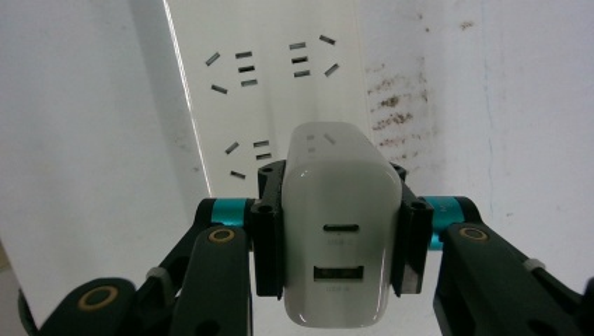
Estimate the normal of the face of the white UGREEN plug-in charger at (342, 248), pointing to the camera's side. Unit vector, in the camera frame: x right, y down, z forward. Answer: x=0.03, y=0.28, z=-0.96
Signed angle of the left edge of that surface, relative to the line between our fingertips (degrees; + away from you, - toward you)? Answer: -2
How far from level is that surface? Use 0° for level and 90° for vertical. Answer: 5 deg
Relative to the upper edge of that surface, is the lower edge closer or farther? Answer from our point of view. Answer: farther
